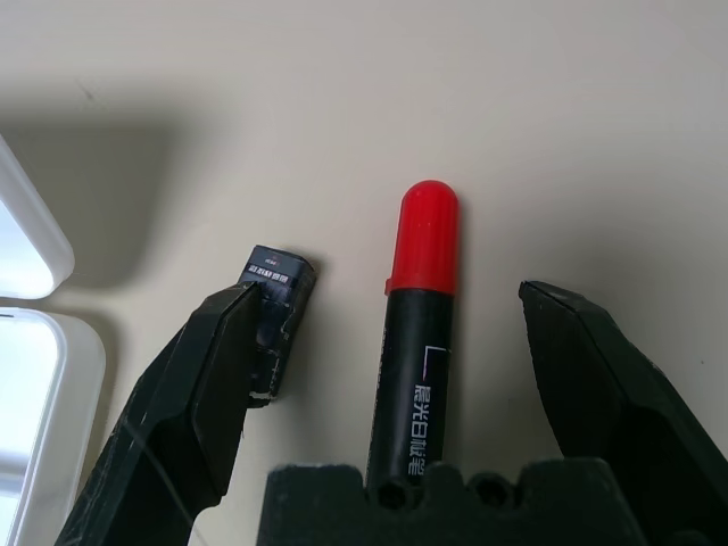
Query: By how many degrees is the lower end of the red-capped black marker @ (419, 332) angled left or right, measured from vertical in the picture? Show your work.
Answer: Ends: lower (406, 495); upper (430, 181)
Result: 4 degrees left.
